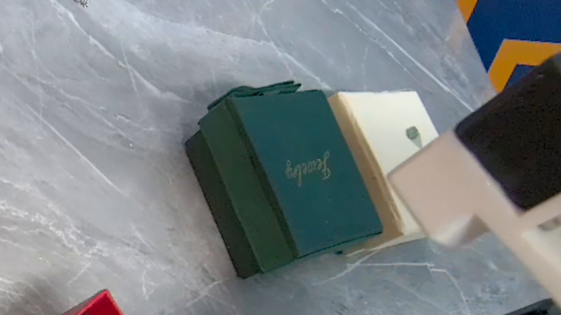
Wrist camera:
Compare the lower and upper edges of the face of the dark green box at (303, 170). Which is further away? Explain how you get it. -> Normal (right, down, forward): [0.75, -0.48, -0.46]
Result: Upper.
